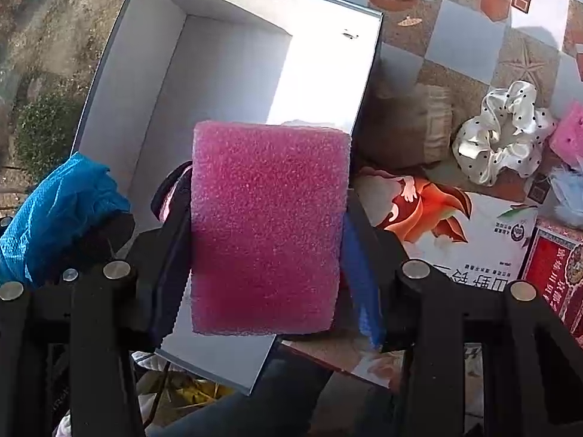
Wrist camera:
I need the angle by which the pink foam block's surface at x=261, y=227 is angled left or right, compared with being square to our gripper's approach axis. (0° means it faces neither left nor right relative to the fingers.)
right by 4 degrees
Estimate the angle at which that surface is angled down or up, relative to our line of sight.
down by 16 degrees
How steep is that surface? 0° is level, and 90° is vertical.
21 degrees
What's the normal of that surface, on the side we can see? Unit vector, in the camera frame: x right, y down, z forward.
x=0.13, y=0.26, z=-0.96
